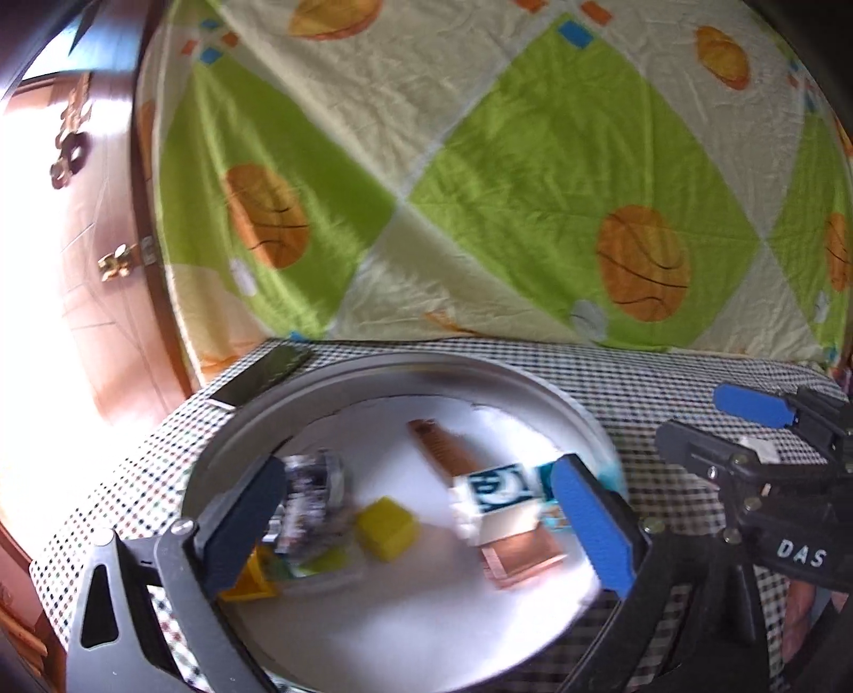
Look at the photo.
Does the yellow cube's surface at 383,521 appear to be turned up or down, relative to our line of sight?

Up

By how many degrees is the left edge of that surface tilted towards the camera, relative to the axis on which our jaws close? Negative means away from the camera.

-2

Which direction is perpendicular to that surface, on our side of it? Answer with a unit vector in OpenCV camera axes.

[0.00, -0.88, -0.48]

